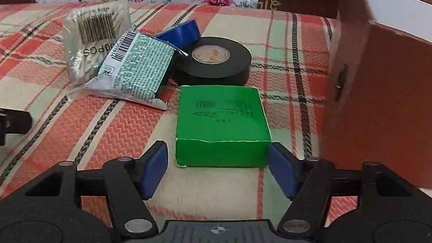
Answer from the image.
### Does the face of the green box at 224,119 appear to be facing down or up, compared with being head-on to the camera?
Up.

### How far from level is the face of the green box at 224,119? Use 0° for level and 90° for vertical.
1 deg.

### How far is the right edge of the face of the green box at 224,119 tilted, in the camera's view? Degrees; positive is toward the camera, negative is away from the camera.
-4

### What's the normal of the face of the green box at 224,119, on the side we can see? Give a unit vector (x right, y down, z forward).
(0.03, -0.74, -0.67)

